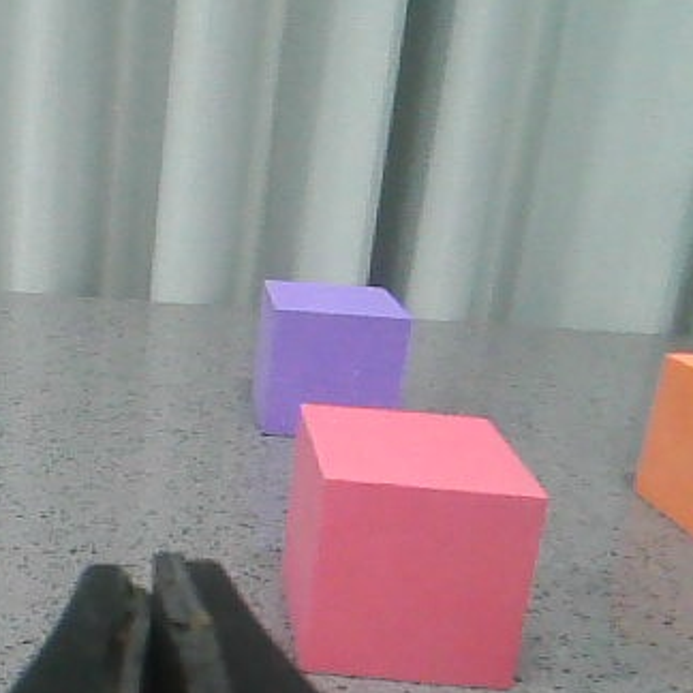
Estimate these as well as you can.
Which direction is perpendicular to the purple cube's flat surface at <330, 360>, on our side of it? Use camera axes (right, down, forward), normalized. x=0.16, y=0.32, z=-0.93
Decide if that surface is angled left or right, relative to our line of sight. right
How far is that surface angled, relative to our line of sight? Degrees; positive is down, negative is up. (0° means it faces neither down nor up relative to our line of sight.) 20
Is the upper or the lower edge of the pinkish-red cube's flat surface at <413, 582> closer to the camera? upper
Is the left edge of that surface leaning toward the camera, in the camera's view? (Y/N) Y
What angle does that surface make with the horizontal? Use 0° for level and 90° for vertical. 89°
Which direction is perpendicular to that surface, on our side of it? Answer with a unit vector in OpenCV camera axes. x=0.11, y=0.29, z=-0.95
